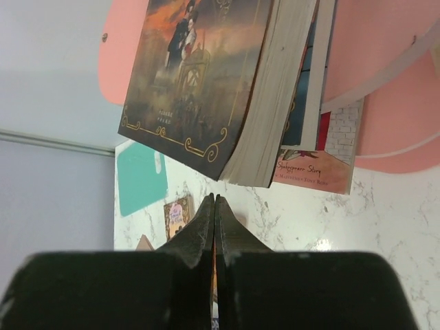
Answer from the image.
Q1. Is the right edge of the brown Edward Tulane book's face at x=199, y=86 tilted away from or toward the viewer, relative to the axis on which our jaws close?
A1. toward

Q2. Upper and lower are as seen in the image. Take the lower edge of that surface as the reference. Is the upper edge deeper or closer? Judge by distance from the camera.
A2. deeper

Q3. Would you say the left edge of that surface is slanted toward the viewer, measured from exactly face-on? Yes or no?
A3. no

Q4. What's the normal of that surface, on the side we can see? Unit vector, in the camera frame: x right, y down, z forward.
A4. x=-0.75, y=-0.15, z=-0.64

